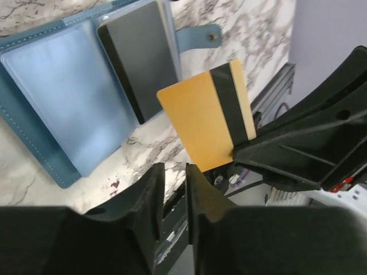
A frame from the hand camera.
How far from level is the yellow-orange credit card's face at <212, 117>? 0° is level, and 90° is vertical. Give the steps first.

Normal (right, down, forward): (0.23, 0.65, -0.73)
Up: (0.78, 0.30, -0.55)
Result: 39°

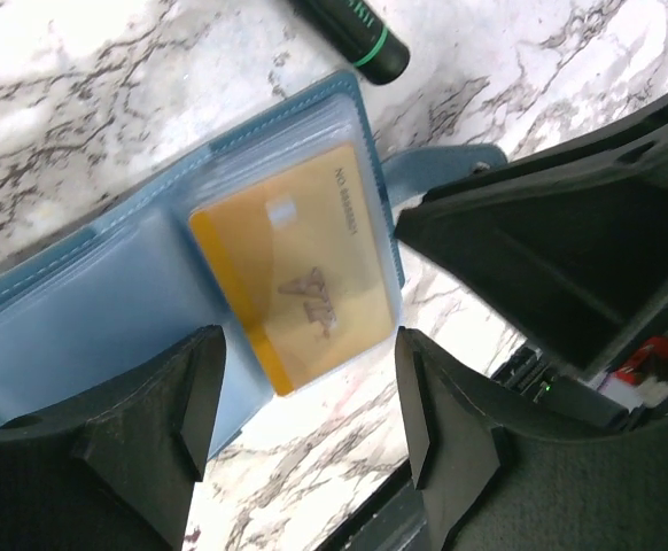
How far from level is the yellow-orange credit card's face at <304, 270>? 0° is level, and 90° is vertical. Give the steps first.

Normal (right, down, forward): (0.46, 0.46, -0.76)
Up: (0.60, 0.38, -0.71)
Result: 9°

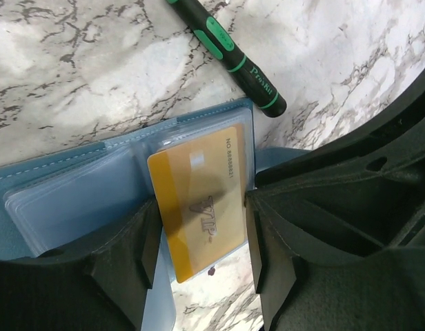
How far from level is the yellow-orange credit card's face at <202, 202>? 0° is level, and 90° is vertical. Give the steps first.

Normal (right, down, forward): (0.58, 0.29, -0.76)
Up: (0.64, 0.28, -0.72)
Result: 4°

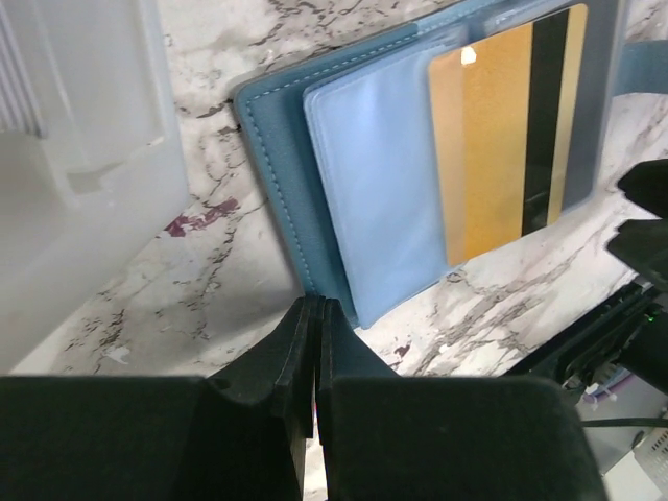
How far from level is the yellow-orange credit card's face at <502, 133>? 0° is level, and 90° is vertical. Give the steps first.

Normal (right, down, forward): (0.33, 0.54, -0.77)
Up: (0.49, 0.46, -0.74)
Result: 11°

